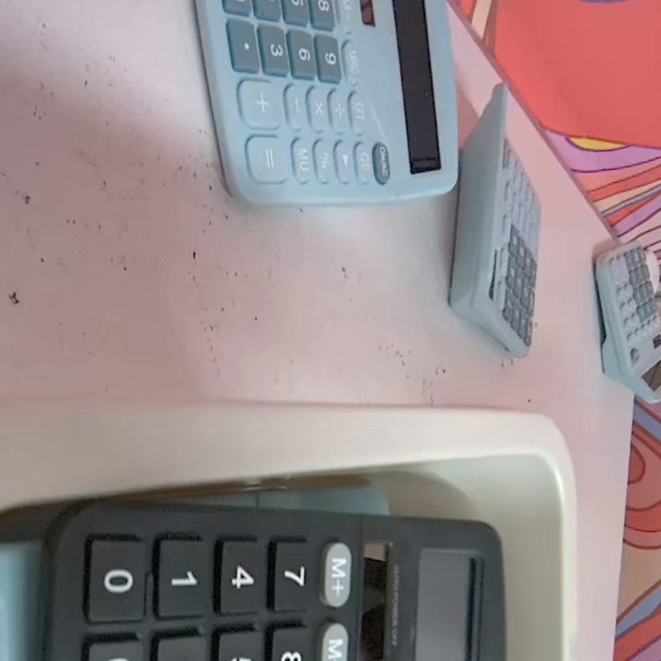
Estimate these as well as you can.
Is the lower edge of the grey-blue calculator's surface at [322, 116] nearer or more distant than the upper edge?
Nearer.
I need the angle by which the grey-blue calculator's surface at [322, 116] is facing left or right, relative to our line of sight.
Right by 45°.
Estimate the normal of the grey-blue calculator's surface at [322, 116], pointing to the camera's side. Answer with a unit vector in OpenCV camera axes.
x=0.68, y=-0.16, z=-0.72
